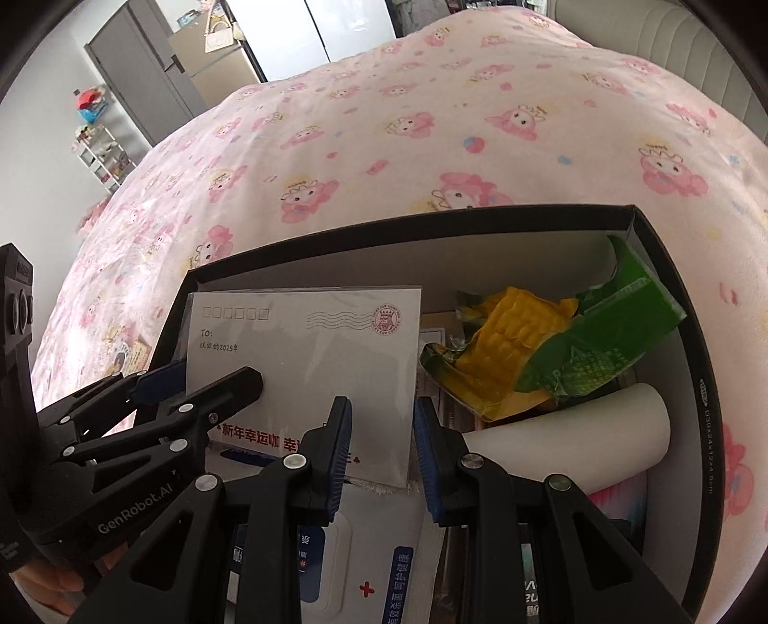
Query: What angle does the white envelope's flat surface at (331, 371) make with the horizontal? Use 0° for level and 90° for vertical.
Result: 14°
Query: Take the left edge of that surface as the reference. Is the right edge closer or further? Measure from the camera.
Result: Closer
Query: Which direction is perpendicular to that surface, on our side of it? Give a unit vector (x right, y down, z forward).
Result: (-0.26, -0.26, -0.93)
